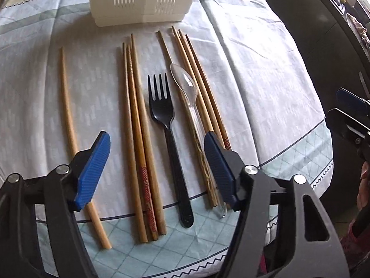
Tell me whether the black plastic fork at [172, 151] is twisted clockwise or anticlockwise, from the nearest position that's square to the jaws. anticlockwise
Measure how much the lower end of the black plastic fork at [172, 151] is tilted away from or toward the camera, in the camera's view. 0 deg
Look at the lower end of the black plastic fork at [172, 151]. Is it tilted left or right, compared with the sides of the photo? right
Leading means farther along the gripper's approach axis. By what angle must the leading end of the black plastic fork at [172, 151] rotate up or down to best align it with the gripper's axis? turn it down by 54 deg
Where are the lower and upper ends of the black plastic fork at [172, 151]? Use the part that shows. [189, 227] and [154, 74]
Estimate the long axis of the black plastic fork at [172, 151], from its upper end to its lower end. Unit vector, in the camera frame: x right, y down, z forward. (0.24, 0.97, -0.06)
